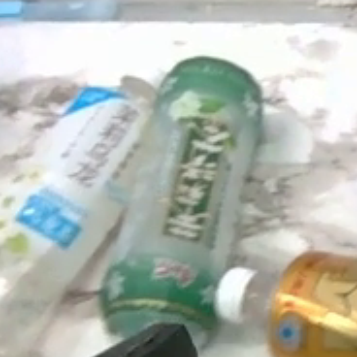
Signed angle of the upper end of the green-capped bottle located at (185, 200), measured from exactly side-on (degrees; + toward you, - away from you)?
-33
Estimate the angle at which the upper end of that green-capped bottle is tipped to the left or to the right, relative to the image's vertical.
To the right by 17 degrees
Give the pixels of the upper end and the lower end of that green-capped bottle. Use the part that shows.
(228, 61) and (143, 340)
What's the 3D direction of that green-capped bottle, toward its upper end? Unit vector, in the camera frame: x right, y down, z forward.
(0.25, -0.80, 0.55)
